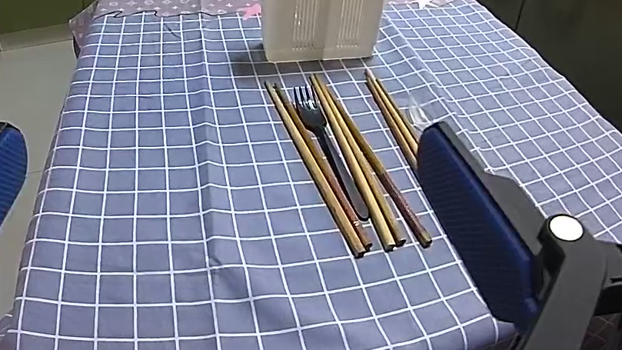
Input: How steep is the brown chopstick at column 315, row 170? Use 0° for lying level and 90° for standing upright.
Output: 1 degree
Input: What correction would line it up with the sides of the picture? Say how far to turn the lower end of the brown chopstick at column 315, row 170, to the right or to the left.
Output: turn it left by 28 degrees
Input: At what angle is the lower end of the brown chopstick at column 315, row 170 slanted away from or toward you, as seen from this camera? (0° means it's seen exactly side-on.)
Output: toward by 40 degrees
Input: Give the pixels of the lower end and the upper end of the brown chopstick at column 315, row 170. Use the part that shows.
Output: column 361, row 256 and column 269, row 83
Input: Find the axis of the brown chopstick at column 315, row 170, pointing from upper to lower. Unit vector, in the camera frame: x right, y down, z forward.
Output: [0.36, 0.70, -0.61]
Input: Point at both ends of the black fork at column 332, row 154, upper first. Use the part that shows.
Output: column 296, row 87 and column 366, row 220
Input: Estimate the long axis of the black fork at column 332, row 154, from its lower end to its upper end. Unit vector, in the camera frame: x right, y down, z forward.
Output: [-0.33, -0.72, 0.62]
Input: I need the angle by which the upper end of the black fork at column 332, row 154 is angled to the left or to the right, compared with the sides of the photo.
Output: left by 28 degrees
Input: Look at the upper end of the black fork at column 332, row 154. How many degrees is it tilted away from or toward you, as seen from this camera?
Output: away by 40 degrees
